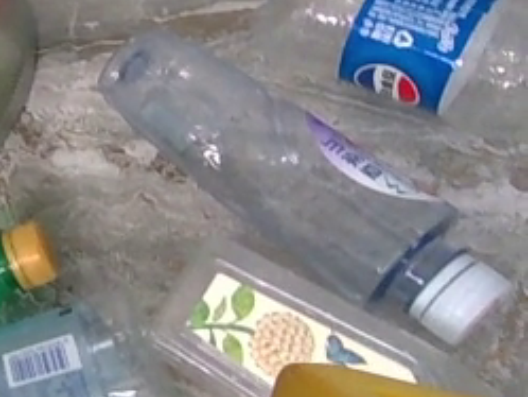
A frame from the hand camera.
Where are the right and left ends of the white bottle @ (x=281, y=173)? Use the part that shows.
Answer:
(x=478, y=323) and (x=119, y=49)
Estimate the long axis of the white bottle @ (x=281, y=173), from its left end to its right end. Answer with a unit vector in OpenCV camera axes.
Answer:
(0.72, 0.63, -0.30)
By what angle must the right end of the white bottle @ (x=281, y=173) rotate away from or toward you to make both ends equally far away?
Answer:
Turn it 19° away from me.
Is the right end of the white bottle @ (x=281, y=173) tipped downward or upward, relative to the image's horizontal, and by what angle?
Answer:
37° down.
